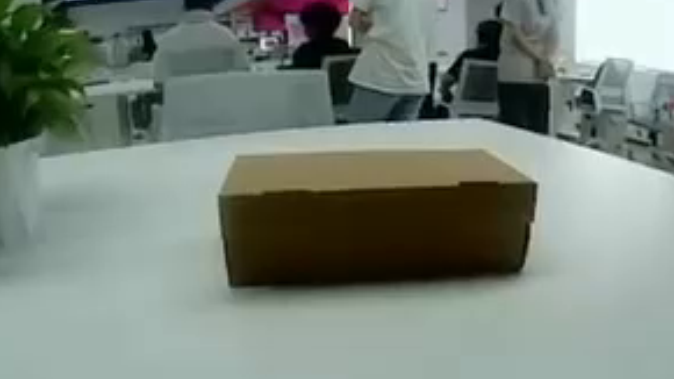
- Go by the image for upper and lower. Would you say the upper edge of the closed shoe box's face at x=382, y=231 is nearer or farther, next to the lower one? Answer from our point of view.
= nearer
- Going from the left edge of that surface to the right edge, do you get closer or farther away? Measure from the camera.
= farther away
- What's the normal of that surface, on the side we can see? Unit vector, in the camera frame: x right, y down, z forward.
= x=0.08, y=0.34, z=-0.94
